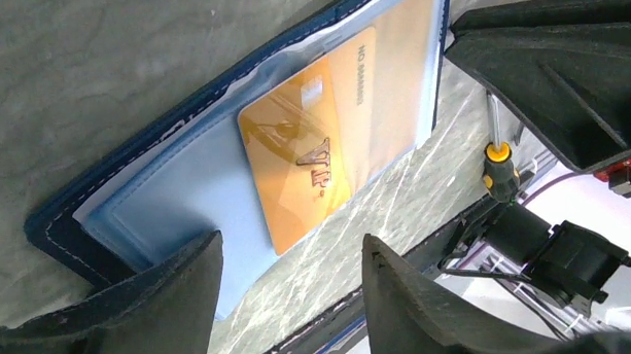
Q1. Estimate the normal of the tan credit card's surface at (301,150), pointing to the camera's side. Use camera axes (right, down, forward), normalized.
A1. (0.69, 0.51, -0.52)

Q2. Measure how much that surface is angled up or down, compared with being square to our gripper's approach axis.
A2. 5° up

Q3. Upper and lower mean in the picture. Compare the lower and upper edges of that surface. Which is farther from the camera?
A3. lower

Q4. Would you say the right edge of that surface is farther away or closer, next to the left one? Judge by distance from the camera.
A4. farther away

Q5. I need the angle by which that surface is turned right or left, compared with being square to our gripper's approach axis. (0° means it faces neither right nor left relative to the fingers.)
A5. 43° right

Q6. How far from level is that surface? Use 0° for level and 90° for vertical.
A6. 4°

